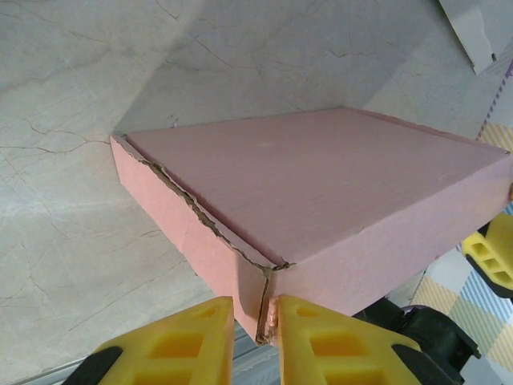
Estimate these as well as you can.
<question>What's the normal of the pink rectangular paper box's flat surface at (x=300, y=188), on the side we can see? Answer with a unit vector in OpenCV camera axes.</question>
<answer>[0.06, -0.88, -0.47]</answer>
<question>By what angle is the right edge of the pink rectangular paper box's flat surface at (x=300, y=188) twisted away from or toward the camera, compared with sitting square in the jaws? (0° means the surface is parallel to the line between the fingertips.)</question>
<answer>3° away from the camera</answer>
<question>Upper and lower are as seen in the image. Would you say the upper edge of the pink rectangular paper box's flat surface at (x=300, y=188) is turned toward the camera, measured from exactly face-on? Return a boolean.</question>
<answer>false</answer>
